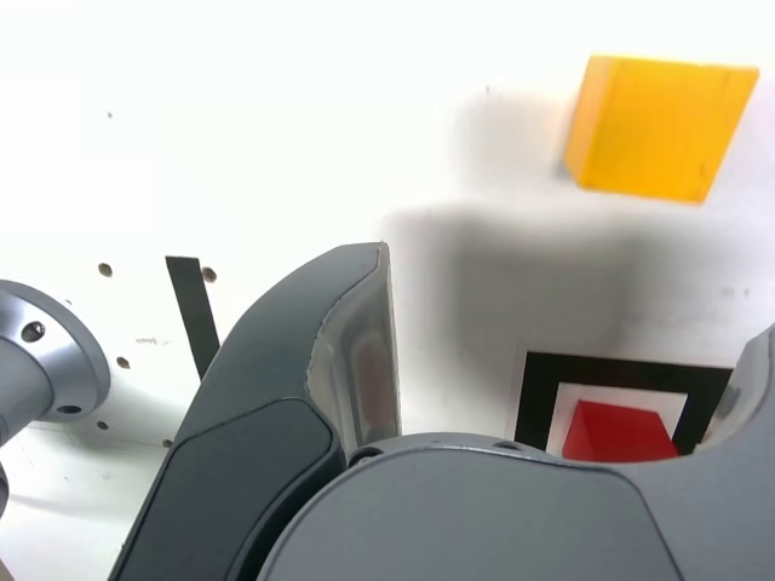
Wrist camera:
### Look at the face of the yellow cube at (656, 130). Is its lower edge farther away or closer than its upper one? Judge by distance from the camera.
Farther away.

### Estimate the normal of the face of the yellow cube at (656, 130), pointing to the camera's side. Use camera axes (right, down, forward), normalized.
(-0.17, 0.44, -0.88)

